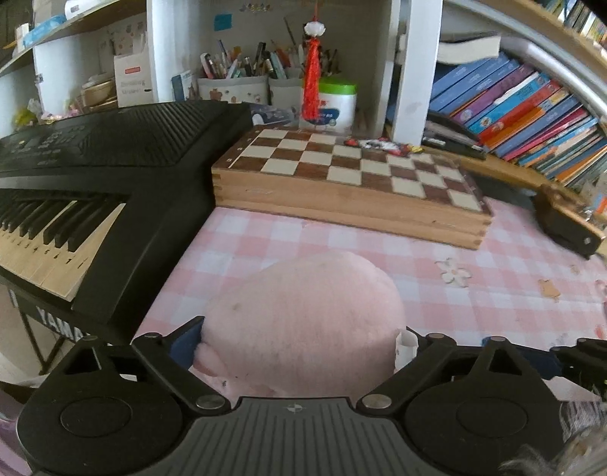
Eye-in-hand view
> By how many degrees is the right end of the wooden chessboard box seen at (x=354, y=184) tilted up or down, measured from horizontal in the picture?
12° down
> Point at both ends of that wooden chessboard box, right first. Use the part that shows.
(x=491, y=220) and (x=213, y=161)
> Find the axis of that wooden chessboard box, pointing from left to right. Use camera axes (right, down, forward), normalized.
[0.97, 0.21, -0.14]
